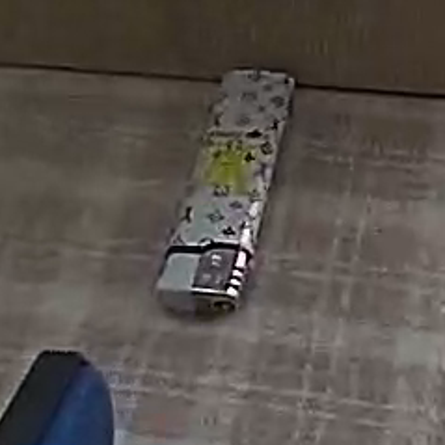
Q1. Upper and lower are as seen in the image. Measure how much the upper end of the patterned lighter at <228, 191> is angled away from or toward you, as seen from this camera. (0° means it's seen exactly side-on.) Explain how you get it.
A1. Ends: upper <262, 67>; lower <195, 316>
Axis, lower to upper (right, down, forward): (0.21, -0.80, 0.57)
Result: Away by 37 deg

